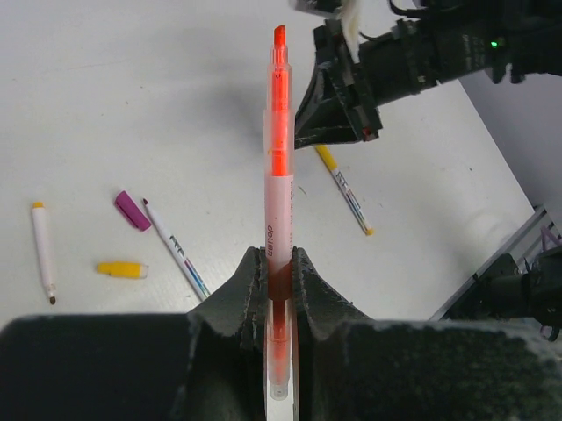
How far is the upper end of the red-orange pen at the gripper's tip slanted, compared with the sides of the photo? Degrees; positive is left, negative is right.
0
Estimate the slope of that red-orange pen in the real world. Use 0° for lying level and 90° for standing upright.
29 deg
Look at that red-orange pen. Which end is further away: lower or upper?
lower
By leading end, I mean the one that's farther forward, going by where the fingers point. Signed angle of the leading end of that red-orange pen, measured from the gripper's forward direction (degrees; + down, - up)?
-54
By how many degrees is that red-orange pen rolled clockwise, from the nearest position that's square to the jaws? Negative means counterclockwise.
0
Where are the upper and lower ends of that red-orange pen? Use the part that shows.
x=280, y=25 and x=278, y=399
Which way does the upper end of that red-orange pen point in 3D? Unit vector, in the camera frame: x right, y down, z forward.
(0.00, -0.97, -0.24)
